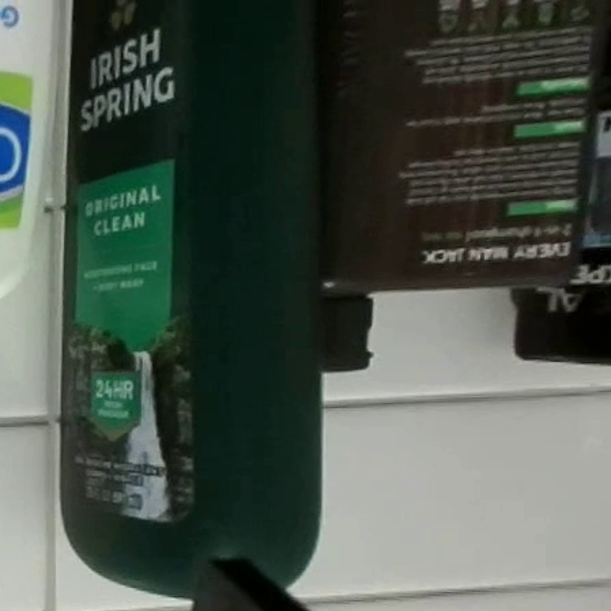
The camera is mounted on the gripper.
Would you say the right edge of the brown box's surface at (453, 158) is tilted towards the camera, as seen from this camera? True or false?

false

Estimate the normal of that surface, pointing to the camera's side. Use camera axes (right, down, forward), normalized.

x=0.41, y=0.05, z=-0.91

